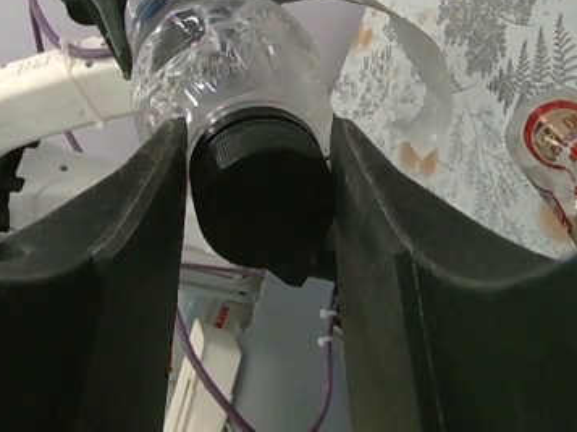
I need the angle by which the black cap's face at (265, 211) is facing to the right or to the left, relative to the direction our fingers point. right by 9°
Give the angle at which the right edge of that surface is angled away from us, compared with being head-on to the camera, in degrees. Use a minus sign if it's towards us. 8
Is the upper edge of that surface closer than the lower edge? yes
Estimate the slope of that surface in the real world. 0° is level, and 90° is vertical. 89°
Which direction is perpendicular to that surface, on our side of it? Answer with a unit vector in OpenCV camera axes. x=0.15, y=0.52, z=-0.84
